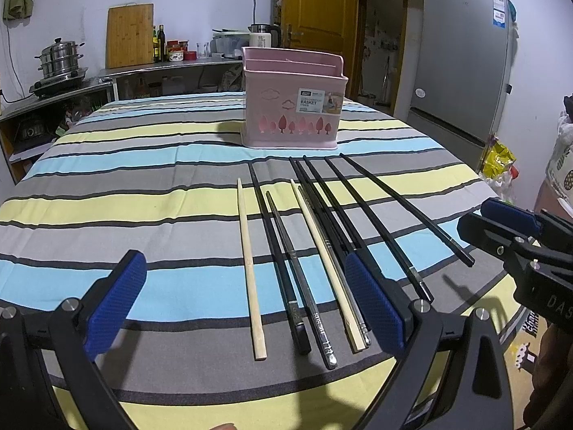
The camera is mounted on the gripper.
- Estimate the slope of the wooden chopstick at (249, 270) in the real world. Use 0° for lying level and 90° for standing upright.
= 1 degree
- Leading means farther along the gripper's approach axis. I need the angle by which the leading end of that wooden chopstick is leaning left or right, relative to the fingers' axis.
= left by 4 degrees
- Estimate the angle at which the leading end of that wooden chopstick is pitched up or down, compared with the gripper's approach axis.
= up by 17 degrees
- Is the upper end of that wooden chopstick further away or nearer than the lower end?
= further away
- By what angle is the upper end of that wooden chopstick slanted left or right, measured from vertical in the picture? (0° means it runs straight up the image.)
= left by 7 degrees
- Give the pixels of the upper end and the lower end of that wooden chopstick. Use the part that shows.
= (238, 179) and (260, 360)
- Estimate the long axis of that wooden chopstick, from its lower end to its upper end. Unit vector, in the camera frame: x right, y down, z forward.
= [-0.21, -0.65, 0.73]
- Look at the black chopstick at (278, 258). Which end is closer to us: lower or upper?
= the lower end
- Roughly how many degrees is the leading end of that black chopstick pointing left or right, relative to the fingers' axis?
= left by 7 degrees
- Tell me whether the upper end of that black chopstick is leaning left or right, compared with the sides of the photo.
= left
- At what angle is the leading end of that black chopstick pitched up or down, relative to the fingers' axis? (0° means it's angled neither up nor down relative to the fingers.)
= up by 18 degrees
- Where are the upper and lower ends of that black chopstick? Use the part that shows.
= (249, 162) and (305, 354)
